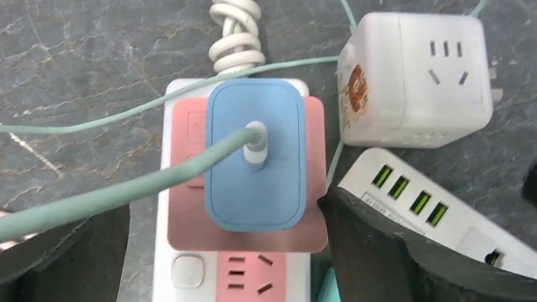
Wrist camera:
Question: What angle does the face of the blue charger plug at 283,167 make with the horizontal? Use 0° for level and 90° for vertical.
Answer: 4°

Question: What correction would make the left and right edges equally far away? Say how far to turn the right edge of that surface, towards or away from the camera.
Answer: Turn it towards the camera by 5°

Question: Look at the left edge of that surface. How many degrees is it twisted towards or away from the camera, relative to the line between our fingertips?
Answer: Away from the camera by 2°

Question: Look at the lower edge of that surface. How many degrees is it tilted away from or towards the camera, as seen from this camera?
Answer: Towards the camera by 7°

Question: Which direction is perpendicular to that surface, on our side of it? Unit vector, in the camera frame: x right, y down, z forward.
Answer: [0.05, -0.16, -0.98]

